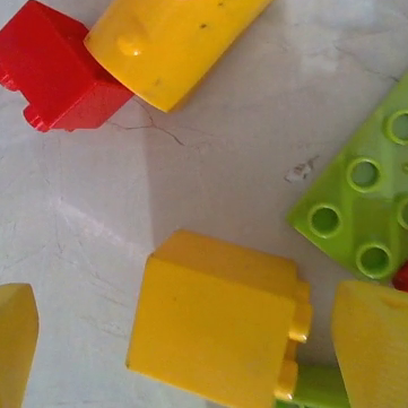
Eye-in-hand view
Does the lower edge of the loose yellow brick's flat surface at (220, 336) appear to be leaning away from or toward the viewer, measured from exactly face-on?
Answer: away from the viewer
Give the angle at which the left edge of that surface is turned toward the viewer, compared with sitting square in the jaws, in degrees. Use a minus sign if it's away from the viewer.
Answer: -14
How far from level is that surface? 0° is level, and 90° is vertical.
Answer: 3°
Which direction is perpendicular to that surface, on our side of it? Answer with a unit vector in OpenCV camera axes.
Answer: x=-0.18, y=0.12, z=-0.98
